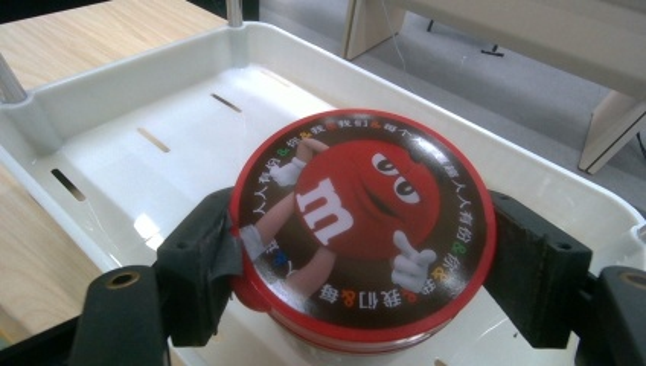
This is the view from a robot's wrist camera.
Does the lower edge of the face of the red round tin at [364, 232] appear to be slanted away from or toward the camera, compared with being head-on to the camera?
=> toward
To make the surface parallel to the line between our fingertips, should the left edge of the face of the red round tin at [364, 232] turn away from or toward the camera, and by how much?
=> 0 degrees
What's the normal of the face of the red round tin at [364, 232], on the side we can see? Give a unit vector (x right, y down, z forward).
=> [0.00, -0.53, -0.85]
